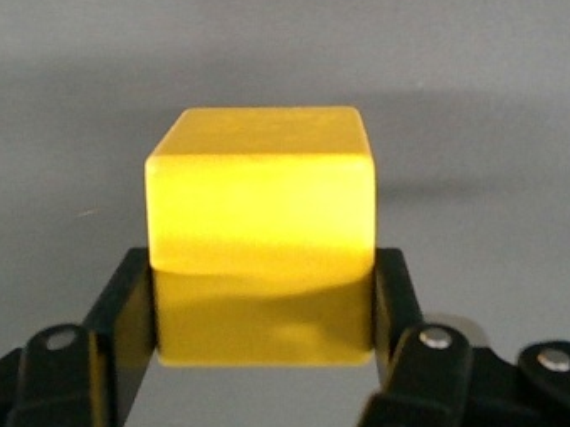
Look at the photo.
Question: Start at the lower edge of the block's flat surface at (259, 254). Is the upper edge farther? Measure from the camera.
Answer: no

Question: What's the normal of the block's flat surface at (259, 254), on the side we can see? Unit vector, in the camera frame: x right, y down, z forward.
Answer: x=0.02, y=0.34, z=-0.94

